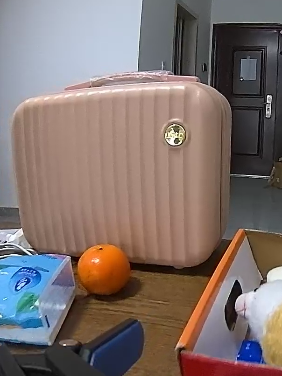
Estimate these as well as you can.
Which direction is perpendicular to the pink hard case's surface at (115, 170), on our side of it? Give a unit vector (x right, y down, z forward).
(-0.37, 0.22, -0.90)

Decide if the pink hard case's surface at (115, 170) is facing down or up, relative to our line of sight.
Down.

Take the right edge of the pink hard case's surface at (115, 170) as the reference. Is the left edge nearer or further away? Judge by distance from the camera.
Further away.

